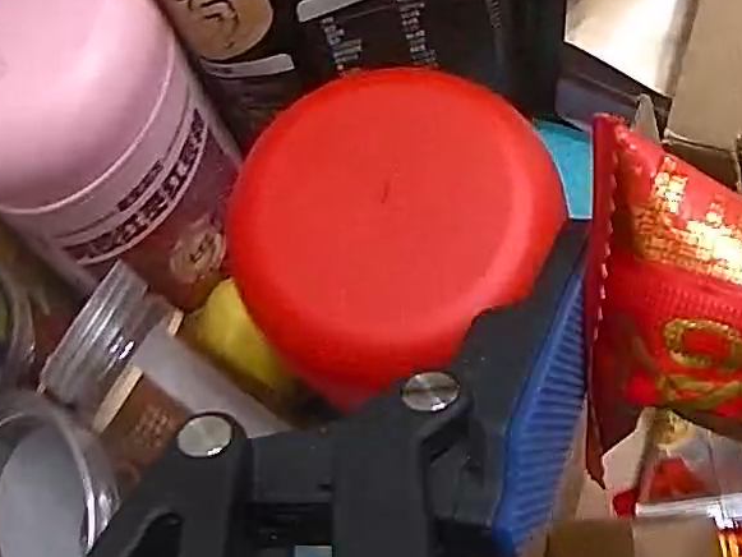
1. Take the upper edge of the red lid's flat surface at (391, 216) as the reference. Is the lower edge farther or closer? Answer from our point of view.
closer
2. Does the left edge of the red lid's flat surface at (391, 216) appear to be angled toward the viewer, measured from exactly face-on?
no
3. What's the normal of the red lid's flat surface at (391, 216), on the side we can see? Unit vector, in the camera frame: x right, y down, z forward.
x=-0.20, y=-0.33, z=-0.92
